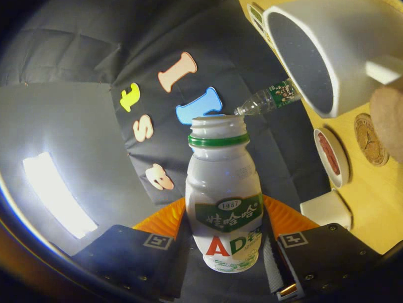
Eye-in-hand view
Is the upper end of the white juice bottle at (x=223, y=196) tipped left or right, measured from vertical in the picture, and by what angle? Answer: 6° left.
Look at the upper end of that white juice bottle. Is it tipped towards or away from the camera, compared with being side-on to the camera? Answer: Towards.
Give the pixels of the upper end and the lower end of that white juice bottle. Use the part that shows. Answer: (x=216, y=116) and (x=232, y=273)
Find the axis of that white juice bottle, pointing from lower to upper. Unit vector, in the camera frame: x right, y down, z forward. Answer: x=-0.07, y=-0.99, z=-0.09
